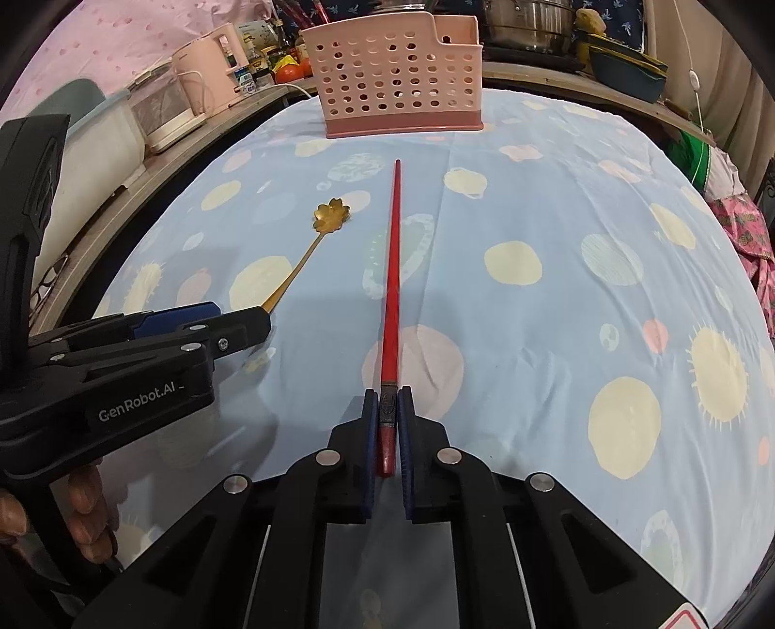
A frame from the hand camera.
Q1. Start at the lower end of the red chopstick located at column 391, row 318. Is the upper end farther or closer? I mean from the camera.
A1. Farther

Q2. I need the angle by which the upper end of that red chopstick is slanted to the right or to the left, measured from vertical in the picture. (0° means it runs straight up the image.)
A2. 2° to the right

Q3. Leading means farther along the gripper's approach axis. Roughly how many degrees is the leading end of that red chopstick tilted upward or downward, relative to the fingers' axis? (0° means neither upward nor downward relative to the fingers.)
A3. 41° upward

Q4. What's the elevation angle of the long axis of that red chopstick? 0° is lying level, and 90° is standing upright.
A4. 2°

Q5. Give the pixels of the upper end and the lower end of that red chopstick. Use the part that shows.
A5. column 398, row 159 and column 384, row 476

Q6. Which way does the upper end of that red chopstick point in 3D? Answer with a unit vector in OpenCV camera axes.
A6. (0.04, -0.81, 0.59)

